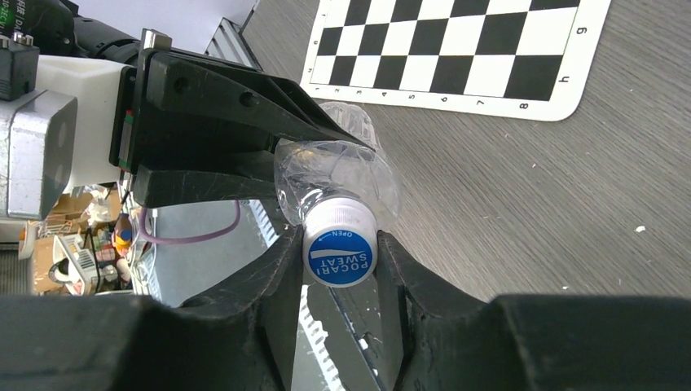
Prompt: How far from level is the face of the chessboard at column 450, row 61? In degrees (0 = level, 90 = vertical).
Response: 0°

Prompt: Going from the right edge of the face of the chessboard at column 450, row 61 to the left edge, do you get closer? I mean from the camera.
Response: No

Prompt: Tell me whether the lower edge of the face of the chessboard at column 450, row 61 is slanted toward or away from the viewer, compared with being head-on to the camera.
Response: Toward the viewer

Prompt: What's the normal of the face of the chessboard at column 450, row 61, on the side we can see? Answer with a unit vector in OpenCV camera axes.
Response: x=-0.66, y=-0.11, z=-0.74

